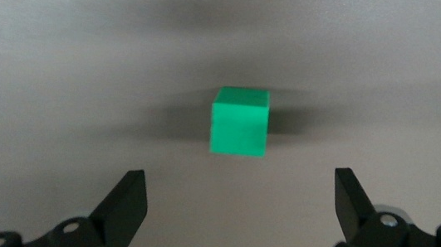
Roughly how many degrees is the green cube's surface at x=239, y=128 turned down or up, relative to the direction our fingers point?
Down by 3°
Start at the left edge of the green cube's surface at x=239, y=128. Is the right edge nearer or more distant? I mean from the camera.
Nearer
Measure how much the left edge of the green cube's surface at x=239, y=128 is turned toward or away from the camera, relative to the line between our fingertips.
Away by 4°
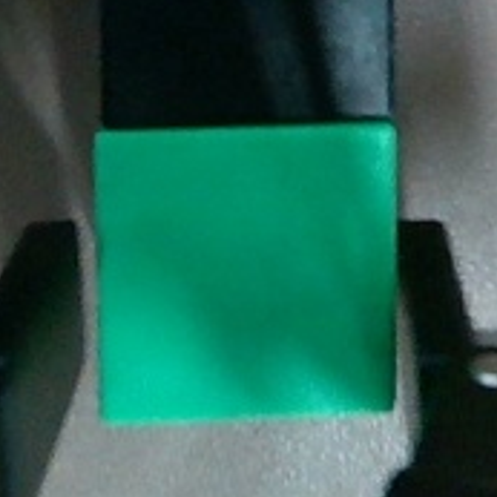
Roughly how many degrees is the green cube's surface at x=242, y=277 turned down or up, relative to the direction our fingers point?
Up by 6°
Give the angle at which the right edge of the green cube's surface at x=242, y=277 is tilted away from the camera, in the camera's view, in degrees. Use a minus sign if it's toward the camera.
4
